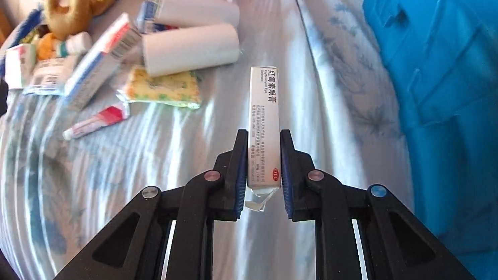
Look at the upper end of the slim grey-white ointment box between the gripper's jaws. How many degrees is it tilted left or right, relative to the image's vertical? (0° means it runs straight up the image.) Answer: 1 deg right
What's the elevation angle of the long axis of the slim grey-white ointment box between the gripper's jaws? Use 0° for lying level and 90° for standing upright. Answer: 4 deg
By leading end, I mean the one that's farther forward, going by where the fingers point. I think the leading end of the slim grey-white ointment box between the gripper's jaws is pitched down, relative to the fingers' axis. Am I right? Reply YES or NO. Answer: NO
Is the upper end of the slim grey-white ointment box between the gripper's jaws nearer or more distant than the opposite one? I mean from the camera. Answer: more distant
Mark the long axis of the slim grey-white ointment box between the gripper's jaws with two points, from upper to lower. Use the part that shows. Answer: [265, 66] and [263, 211]
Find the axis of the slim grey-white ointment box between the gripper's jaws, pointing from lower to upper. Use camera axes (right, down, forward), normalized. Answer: [0.04, -0.95, 0.29]
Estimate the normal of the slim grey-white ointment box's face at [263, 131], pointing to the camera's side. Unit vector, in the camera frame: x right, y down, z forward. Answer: [-0.02, -0.31, -0.95]
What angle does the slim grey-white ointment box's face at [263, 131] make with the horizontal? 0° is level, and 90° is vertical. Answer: 4 deg
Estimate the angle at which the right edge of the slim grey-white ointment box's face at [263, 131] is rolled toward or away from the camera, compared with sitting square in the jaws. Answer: 2 deg away from the camera
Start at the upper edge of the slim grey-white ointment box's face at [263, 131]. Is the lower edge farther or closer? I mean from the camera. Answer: closer
